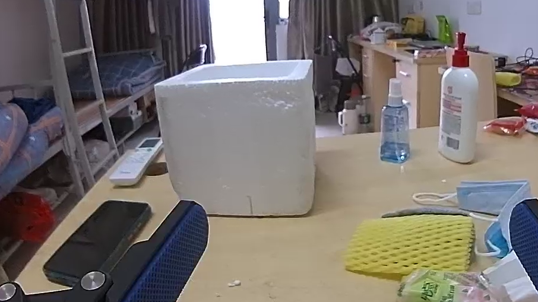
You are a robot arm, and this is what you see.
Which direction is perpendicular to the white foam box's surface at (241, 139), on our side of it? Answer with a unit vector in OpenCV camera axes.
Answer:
(-0.15, 0.36, -0.92)
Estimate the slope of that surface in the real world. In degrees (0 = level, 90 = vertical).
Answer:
90°.
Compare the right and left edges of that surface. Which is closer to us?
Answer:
Right.
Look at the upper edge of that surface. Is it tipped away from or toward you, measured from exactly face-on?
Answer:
Toward.
